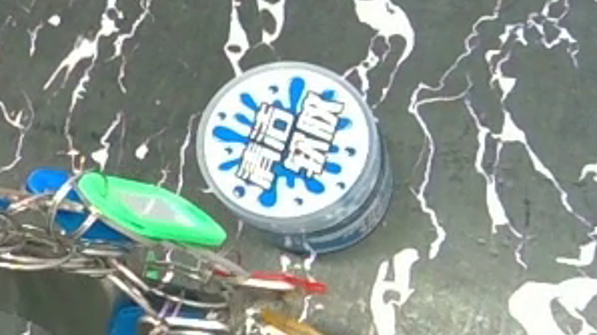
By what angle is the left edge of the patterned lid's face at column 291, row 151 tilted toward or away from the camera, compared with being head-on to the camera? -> 10 degrees away
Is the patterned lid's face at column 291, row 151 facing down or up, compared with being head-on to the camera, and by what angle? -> 14 degrees up
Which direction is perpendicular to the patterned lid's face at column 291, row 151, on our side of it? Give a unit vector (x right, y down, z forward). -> [-0.16, -0.22, -0.96]
